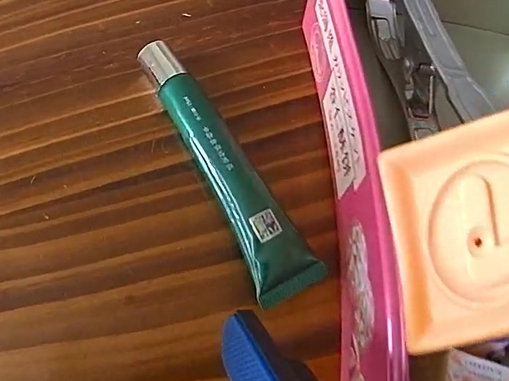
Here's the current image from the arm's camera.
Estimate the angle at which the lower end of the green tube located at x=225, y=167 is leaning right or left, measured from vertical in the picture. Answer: 31 deg right
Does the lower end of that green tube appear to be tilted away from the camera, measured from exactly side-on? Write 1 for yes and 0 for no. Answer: 0
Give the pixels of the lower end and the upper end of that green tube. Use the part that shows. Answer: x=295, y=295 and x=146, y=44
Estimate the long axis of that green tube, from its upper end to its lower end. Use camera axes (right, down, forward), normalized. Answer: [0.50, 0.83, -0.26]
